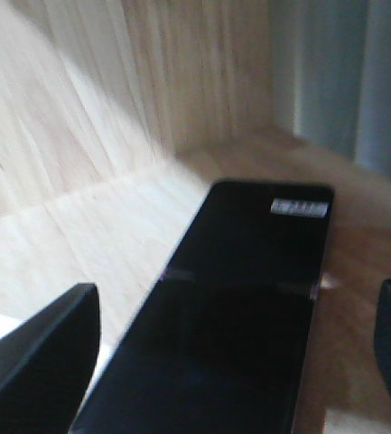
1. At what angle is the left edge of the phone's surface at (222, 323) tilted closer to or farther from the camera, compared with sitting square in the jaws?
Farther from the camera by 8 degrees
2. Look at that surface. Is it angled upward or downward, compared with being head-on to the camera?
Upward
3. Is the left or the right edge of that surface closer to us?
The right edge
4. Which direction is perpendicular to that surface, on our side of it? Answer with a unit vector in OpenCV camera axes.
(-0.16, -0.83, -0.53)
